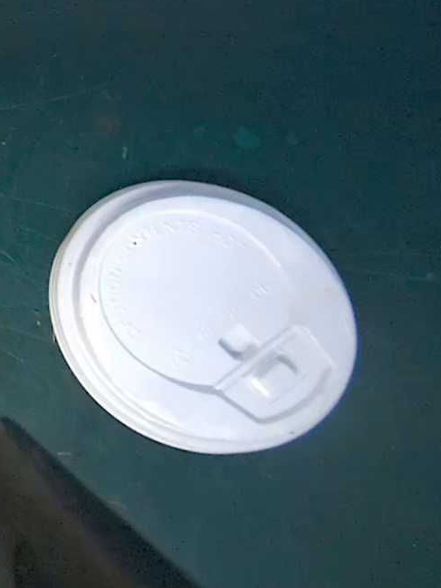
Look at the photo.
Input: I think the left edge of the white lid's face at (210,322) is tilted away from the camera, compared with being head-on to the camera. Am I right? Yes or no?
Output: No
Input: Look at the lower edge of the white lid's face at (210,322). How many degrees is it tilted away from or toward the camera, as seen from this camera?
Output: Away by 4 degrees
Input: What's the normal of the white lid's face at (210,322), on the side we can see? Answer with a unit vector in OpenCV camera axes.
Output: (0.34, 0.03, -0.94)
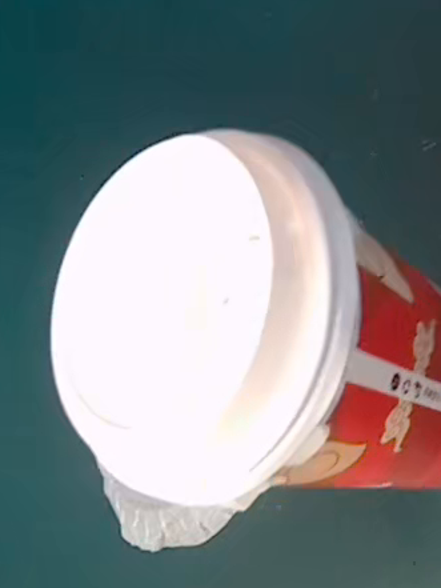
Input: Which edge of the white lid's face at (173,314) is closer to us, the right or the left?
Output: Right
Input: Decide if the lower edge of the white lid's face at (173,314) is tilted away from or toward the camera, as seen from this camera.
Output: Toward
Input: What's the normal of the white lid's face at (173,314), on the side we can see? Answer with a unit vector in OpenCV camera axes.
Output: (-0.66, -0.26, -0.70)
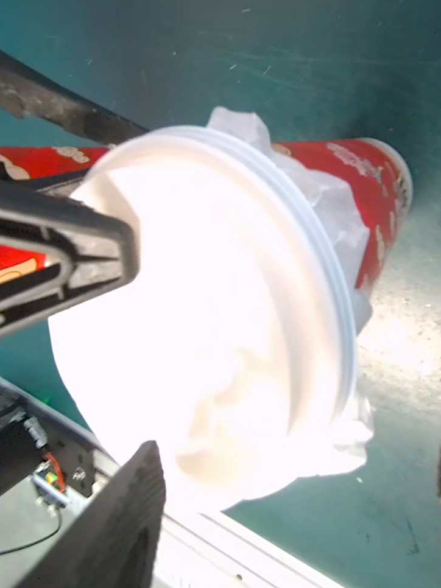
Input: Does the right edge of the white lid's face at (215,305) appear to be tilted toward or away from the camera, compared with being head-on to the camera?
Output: Toward
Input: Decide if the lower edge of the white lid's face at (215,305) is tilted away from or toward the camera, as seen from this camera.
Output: Away
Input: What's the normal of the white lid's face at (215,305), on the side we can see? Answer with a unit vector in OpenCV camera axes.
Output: (-0.58, 0.34, -0.74)
